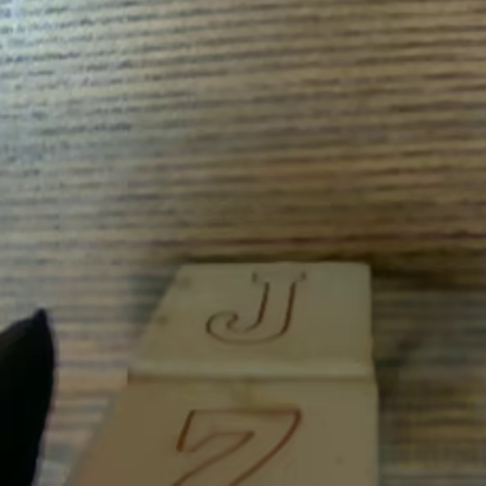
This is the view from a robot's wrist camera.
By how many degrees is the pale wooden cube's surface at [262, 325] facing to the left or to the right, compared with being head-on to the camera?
Left by 7 degrees
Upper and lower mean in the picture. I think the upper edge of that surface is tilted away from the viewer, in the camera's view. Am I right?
Yep
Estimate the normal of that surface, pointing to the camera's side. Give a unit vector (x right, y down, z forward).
x=-0.07, y=-0.92, z=-0.38
